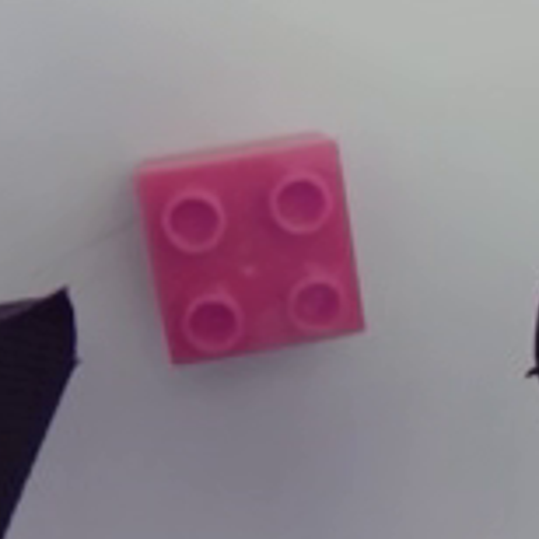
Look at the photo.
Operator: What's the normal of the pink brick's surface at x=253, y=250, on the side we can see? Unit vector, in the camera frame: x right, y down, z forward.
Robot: [0.11, 0.24, -0.97]
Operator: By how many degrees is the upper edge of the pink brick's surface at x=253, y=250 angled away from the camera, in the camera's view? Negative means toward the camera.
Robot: -13
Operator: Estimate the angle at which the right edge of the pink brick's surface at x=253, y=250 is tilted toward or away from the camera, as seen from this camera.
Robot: 5° away
